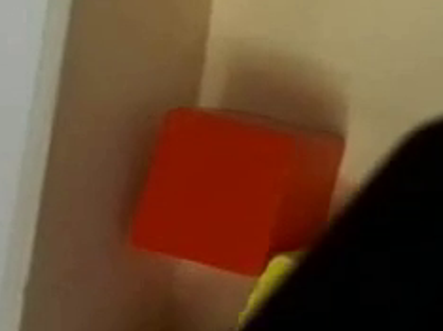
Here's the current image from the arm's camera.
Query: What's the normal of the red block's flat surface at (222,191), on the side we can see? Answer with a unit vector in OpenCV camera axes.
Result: [-0.30, -0.03, -0.95]
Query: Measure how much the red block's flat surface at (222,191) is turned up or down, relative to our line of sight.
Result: 1 degree up
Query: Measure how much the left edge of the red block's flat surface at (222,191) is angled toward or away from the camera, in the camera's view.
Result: 18 degrees away from the camera
